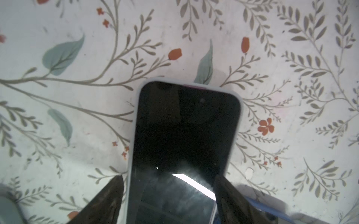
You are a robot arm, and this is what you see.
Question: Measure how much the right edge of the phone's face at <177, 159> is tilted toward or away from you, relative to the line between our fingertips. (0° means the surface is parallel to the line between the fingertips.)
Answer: 1° away from me

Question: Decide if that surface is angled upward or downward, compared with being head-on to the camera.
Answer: downward

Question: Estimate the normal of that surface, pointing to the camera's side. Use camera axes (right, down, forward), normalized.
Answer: (0.11, 0.22, -0.97)

